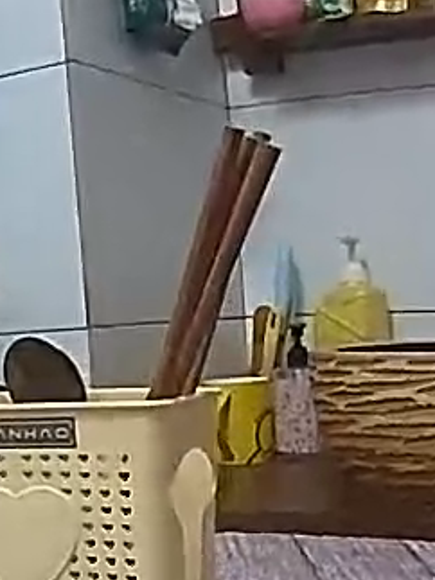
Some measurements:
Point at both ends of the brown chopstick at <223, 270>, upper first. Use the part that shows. <269, 137> and <175, 403>
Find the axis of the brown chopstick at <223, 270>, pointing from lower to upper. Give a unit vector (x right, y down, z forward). [0.33, -0.93, -0.18]
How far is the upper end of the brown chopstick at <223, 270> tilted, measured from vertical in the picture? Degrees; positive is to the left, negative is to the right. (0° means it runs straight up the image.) -19
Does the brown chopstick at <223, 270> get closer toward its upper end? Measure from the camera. Yes.
